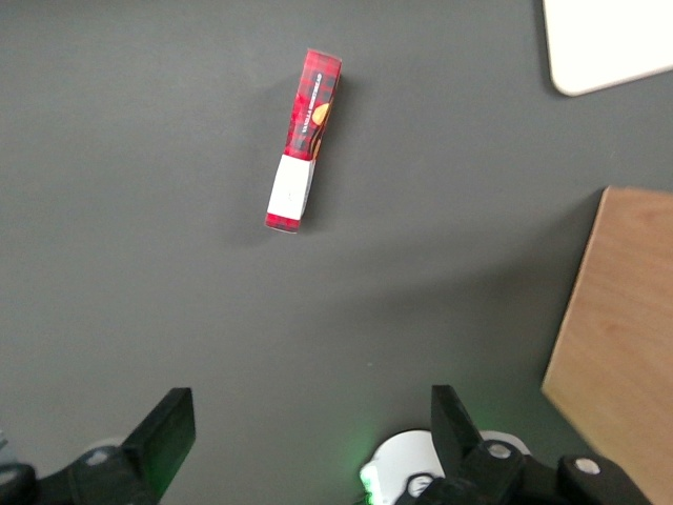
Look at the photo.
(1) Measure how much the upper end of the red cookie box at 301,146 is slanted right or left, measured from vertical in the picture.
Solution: 14° right
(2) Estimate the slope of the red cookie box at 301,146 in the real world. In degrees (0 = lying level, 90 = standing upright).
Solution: 1°
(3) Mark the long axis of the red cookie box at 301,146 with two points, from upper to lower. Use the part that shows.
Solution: 325,54 and 280,230
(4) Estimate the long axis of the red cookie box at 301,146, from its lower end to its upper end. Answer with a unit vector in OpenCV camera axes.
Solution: (0.27, -0.94, -0.21)
